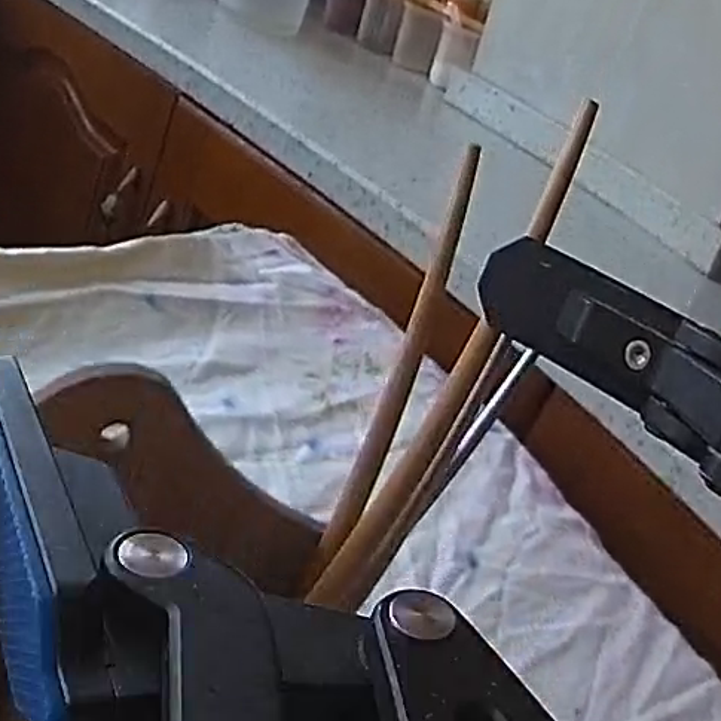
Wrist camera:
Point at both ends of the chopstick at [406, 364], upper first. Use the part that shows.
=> [473, 144] and [316, 576]
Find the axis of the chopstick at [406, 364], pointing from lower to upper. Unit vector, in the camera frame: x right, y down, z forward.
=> [0.34, -0.94, -0.09]
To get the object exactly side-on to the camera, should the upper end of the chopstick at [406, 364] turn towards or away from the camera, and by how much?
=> Turn it away from the camera by 5°
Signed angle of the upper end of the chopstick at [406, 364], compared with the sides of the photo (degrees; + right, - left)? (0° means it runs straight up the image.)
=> 20
